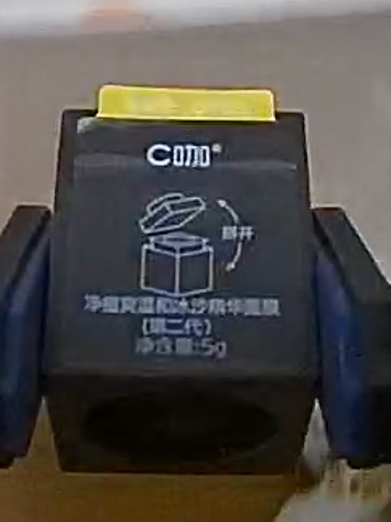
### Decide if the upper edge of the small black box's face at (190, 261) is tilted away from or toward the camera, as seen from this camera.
away

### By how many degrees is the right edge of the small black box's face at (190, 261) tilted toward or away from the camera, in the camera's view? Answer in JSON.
{"direction": "none", "degrees": 0}

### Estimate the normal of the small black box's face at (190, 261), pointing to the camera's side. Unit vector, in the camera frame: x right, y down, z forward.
(0.00, -0.53, -0.85)

